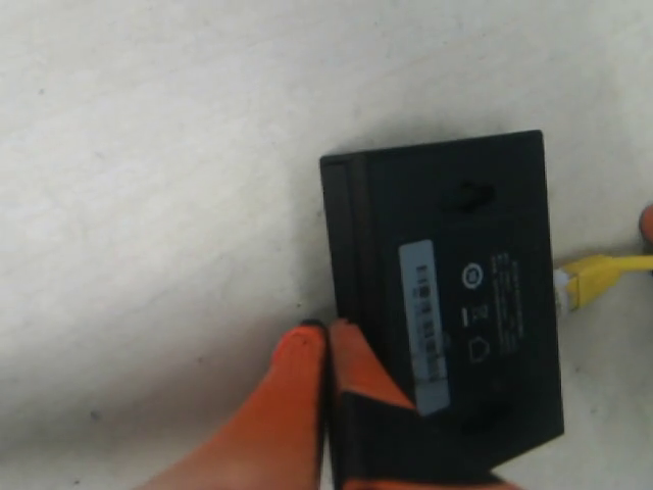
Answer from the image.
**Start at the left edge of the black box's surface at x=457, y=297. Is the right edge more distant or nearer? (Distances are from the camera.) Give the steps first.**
Normal (right, down, forward): x=0.41, y=0.09, z=-0.91
Result: More distant

